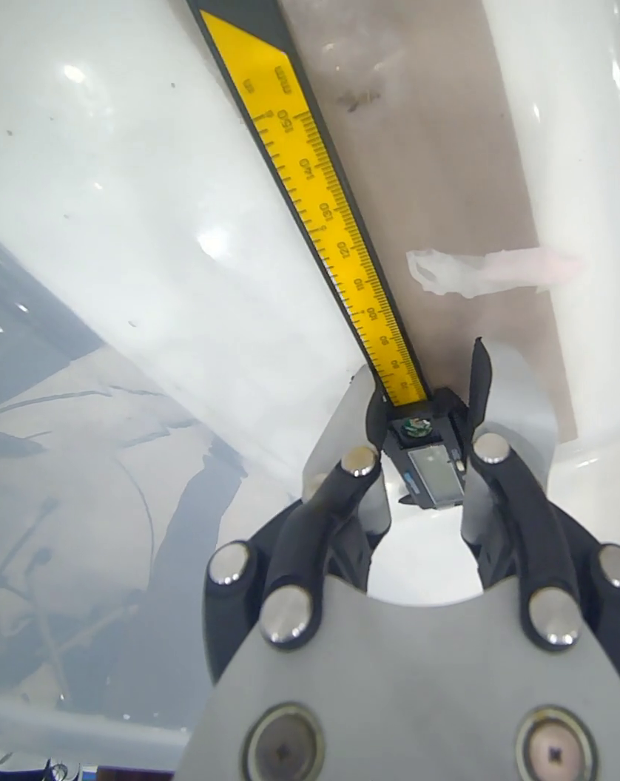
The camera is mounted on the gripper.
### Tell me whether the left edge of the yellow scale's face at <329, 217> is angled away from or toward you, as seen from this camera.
away

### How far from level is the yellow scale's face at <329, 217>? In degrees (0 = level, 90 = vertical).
1 degree

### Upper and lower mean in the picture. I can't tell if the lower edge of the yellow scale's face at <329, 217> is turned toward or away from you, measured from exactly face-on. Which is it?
away

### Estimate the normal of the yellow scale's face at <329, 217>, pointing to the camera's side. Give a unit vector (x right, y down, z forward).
(-0.17, 0.68, -0.71)

